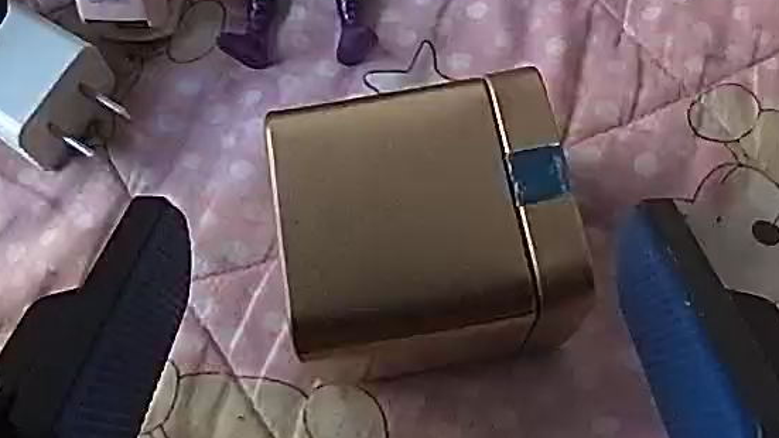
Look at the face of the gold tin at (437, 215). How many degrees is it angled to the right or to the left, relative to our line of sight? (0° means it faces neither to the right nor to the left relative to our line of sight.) Left by 2 degrees.
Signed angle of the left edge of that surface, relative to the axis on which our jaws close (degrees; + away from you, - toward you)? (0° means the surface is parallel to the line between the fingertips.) 4
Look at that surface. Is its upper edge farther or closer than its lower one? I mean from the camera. Farther.
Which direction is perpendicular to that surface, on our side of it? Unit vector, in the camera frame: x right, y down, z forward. (-0.08, -0.29, -0.95)
